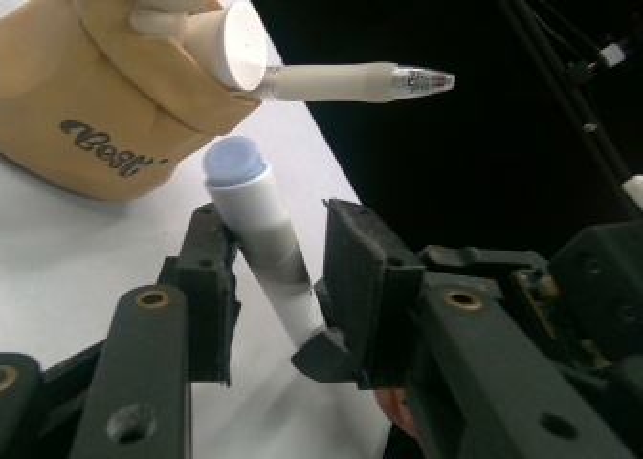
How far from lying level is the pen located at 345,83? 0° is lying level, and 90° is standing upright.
54 degrees

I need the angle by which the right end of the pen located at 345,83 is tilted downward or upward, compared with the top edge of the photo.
0 degrees

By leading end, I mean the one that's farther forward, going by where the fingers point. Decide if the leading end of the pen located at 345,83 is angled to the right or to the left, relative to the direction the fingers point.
Left

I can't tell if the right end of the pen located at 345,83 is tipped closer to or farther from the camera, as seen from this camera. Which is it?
Closer

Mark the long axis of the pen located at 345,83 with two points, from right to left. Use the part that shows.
453,83 and 247,84

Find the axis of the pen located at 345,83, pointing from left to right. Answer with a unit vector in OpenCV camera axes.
x=0.92, y=0.17, z=-0.34

